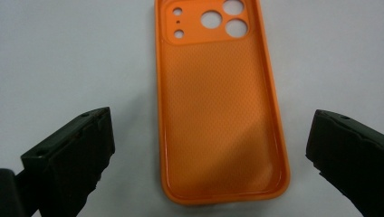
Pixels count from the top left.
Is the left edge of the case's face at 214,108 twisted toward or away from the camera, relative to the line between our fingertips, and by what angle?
away from the camera by 3°
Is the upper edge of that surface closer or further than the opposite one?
further
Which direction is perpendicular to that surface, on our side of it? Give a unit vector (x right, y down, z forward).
x=-0.05, y=-0.25, z=-0.97
